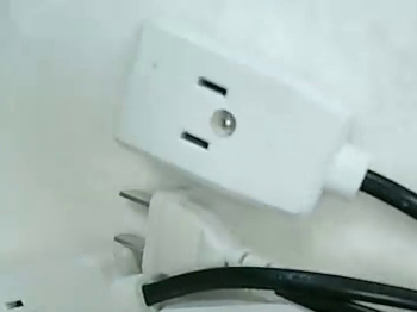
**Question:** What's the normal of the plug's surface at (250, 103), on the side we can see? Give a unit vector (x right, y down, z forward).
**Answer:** [-0.36, 0.07, -0.93]

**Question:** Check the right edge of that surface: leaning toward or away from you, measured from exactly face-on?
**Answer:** toward

